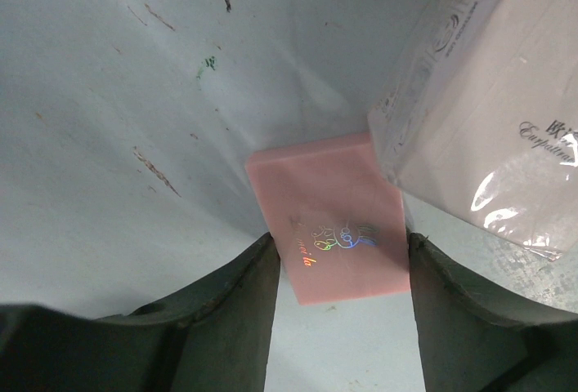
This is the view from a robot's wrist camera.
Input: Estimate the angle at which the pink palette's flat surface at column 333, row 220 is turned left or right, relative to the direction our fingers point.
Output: Left by 1°.
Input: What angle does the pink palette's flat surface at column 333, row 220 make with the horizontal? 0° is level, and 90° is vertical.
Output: 3°.
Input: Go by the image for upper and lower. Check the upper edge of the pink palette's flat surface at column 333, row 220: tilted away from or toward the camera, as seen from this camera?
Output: Toward the camera.
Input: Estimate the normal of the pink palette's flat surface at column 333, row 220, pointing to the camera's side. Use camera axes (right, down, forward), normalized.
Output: [-0.16, 0.52, -0.84]
